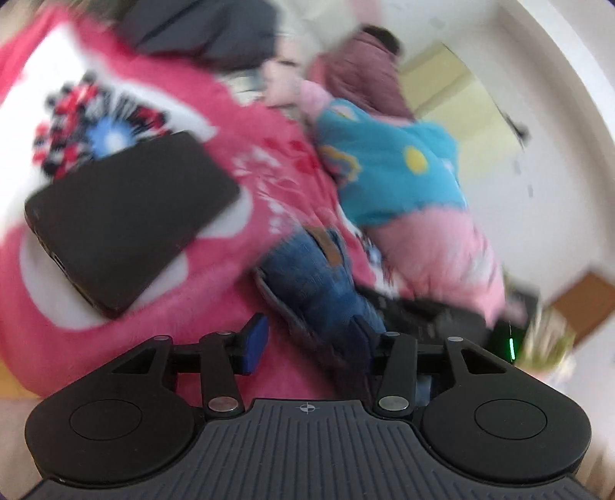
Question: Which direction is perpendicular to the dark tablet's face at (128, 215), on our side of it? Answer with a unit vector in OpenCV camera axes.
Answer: (0.75, -0.50, -0.43)

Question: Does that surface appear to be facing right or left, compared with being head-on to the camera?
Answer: Right

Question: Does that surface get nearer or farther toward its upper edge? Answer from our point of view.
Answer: Farther

